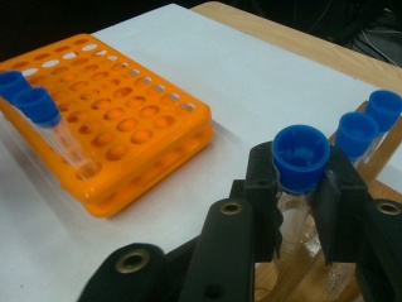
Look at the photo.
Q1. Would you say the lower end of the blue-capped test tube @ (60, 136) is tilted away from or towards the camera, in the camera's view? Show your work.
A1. Ends: lower (94, 176); upper (21, 91)
Axis, upper to lower (right, down, forward): [0.14, 0.61, 0.78]
Result: Away from the camera.

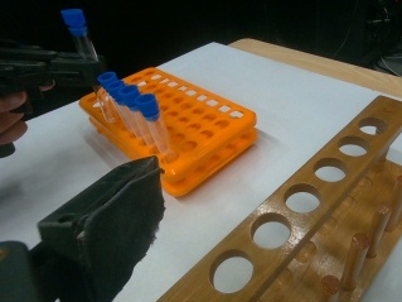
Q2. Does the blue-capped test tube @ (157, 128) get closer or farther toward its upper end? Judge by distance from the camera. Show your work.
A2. Ends: upper (143, 93); lower (170, 161)
Axis, lower to upper (right, down, forward): [-0.17, -0.68, -0.71]
Result: Closer.

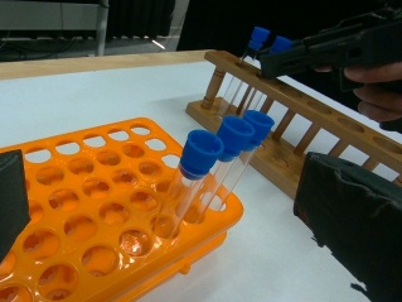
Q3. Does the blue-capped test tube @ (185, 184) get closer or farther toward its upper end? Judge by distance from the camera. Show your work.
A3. Ends: upper (210, 132); lower (160, 236)
Axis, lower to upper (right, down, forward): [0.34, -0.72, -0.60]
Result: Closer.

